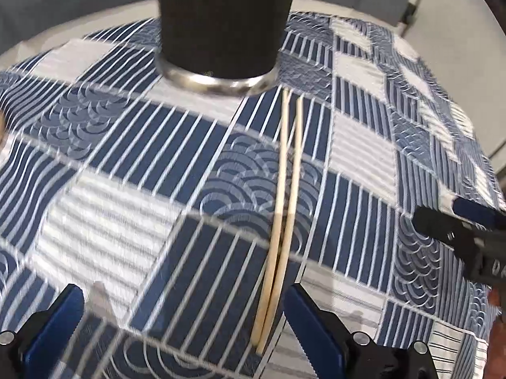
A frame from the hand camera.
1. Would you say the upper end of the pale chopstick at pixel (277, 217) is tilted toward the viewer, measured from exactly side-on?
nope
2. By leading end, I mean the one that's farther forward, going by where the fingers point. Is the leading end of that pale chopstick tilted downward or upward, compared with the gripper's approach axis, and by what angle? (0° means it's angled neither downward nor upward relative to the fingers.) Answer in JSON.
{"direction": "up", "degrees": 53}
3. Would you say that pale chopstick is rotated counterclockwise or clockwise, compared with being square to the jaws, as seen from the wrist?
CW
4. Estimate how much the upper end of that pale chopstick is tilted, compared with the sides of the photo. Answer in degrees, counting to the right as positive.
7
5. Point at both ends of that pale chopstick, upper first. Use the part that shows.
(284, 87) and (253, 346)
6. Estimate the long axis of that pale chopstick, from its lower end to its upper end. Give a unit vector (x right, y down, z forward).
(0.14, -0.85, 0.51)
